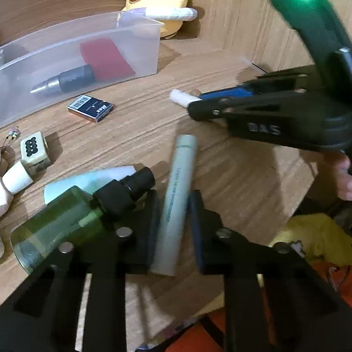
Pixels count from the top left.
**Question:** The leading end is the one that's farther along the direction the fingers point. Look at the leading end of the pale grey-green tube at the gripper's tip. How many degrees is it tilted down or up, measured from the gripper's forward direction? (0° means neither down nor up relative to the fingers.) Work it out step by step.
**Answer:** Ends: upper (187,134); lower (161,274)
Axis, lower to upper (right, down, forward): x=0.16, y=-0.82, z=0.56
Fingers: x=-0.02, y=-0.40, z=0.92
Result: Up by 32 degrees.

